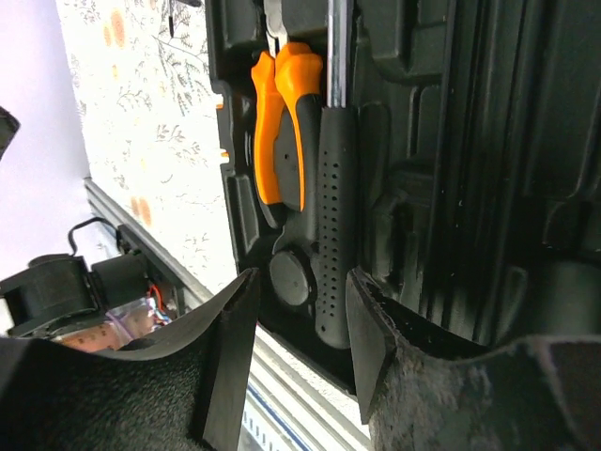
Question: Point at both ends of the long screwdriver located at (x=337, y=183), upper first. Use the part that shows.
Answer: (x=340, y=0) and (x=333, y=347)

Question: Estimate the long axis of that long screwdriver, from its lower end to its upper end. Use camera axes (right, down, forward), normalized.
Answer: (-0.01, -0.94, -0.34)

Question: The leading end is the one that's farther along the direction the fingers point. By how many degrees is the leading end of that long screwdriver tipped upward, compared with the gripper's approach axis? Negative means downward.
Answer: 61

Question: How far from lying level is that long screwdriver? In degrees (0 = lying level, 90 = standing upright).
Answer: 4°.

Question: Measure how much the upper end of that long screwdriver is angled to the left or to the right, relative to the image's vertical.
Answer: Right by 1°.

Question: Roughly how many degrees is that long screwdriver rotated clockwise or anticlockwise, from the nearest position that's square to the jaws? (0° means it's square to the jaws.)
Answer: 0°.

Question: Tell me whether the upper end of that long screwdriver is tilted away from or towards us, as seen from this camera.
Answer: Towards.

